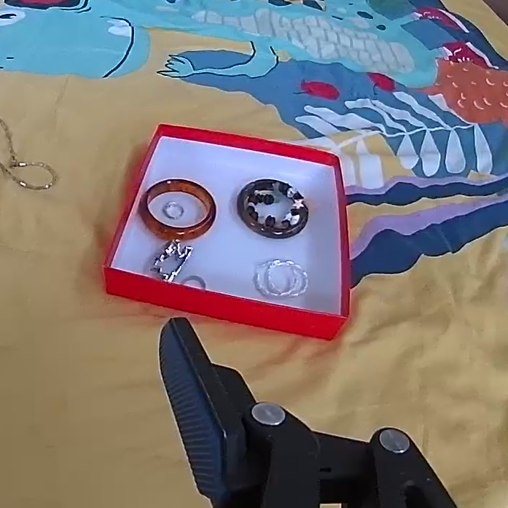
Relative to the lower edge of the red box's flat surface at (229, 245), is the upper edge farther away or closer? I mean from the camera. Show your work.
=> Normal (right, down, forward): [0.20, -0.60, -0.77]
Result: farther away
